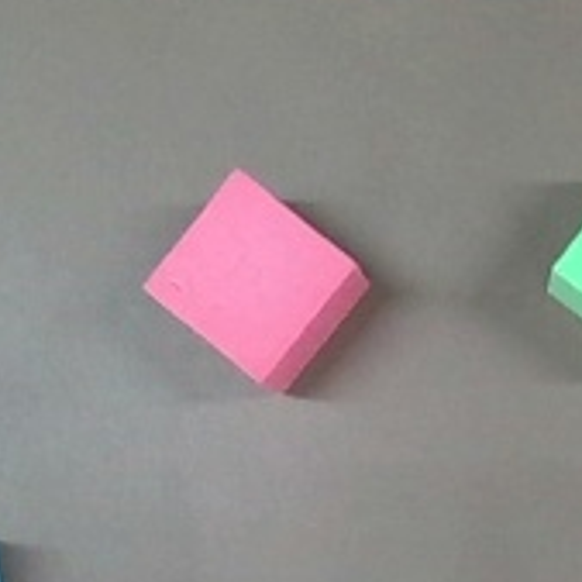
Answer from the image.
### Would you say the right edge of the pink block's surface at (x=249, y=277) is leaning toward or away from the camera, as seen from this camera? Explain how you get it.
Normal (right, down, forward): x=-0.14, y=-0.15, z=-0.98
Result: Toward.

